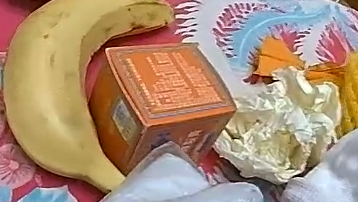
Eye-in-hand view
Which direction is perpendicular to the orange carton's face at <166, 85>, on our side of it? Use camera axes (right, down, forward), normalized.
x=0.34, y=-0.64, z=-0.69
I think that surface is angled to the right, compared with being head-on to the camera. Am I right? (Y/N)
Y
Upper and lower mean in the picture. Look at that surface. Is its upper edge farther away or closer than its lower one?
farther away
